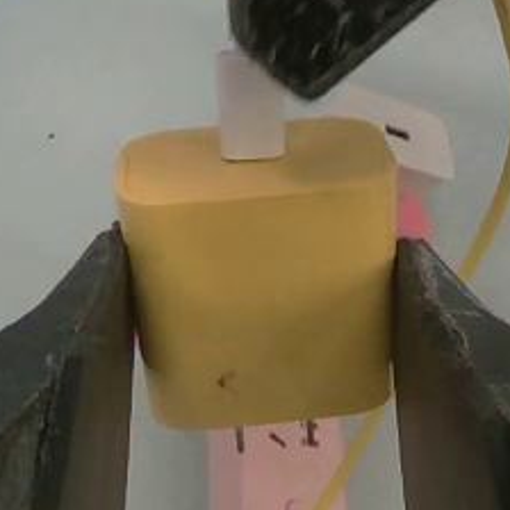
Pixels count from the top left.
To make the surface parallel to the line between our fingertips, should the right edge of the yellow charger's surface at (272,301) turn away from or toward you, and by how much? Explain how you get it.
Normal (right, down, forward): x=0.01, y=0.43, z=-0.90
Line between the fingertips: x=1.00, y=-0.01, z=-0.04
Result: Turn it 3° toward me

